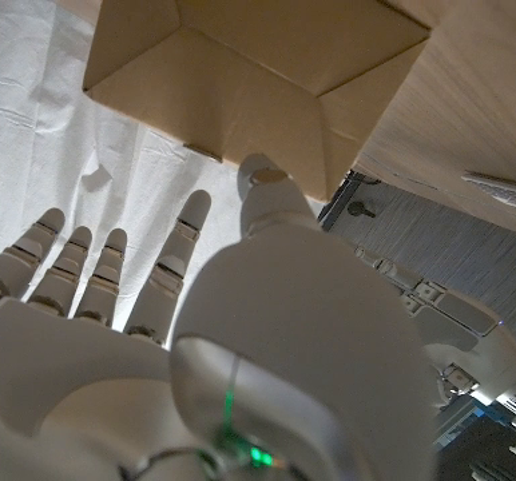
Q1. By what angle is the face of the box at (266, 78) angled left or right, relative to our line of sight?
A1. 21 deg right

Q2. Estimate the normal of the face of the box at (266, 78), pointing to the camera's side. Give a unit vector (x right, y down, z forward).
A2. x=0.34, y=0.38, z=-0.86

